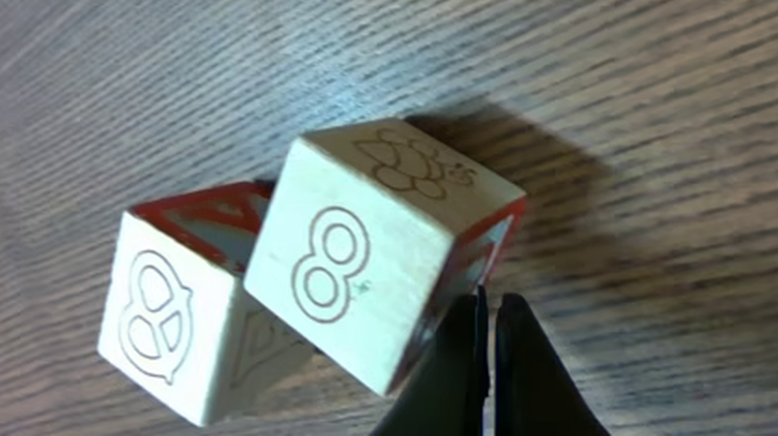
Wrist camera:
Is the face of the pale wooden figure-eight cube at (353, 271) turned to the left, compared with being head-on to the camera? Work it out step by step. Normal (right, down, forward): (-0.51, 0.22, -0.83)
Result: yes
